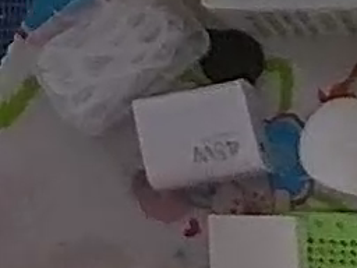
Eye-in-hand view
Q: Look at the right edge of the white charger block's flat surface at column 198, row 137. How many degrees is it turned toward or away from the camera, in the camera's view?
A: toward the camera by 20 deg
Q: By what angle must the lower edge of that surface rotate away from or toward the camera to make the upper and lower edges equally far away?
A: turn it away from the camera by 8 deg
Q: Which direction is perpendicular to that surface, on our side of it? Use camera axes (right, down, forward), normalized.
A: [-0.36, -0.13, -0.92]
